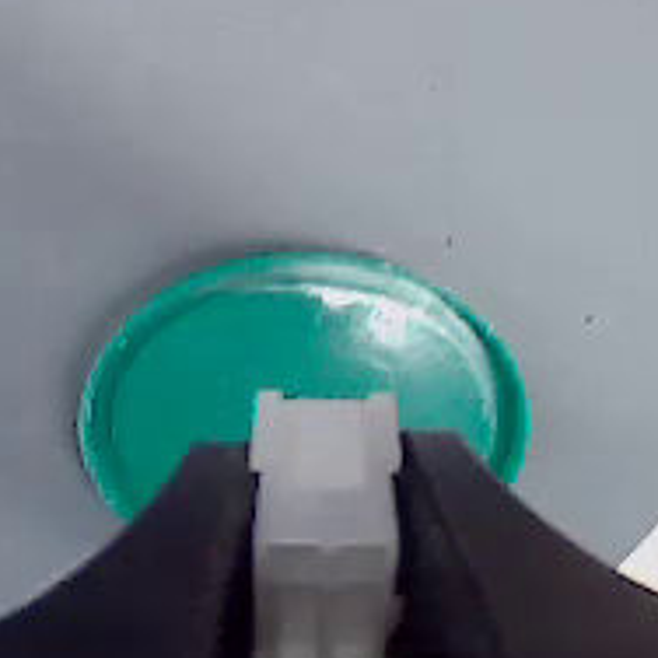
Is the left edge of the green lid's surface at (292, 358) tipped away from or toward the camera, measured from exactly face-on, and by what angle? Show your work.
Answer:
Normal (right, down, forward): (0.05, 0.33, -0.94)
Result: 1 deg toward the camera
